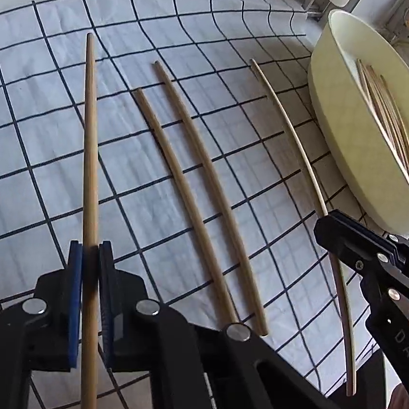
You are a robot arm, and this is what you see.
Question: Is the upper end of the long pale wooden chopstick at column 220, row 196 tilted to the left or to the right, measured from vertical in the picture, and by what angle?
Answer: left by 21 deg

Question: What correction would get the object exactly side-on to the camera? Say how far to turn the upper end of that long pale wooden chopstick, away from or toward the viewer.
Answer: turn it toward the viewer by 10 deg

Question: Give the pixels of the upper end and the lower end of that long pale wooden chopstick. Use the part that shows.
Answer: column 156, row 62 and column 264, row 336

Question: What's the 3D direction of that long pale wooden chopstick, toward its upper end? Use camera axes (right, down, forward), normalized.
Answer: [-0.37, -0.92, 0.13]

